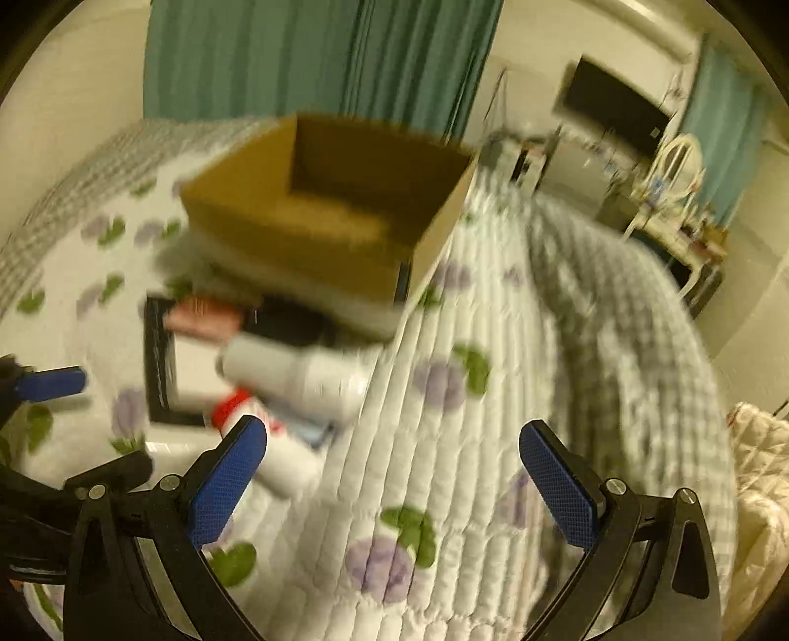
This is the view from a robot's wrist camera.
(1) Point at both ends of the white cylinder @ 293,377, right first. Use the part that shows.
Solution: 364,399 and 223,352
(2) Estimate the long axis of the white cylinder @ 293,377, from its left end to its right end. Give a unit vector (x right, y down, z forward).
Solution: x=0.96, y=0.23, z=-0.14
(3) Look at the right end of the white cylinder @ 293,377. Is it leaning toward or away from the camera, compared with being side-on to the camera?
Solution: Toward.
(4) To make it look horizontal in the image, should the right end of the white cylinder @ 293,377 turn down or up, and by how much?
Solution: Turn it up by 19°.
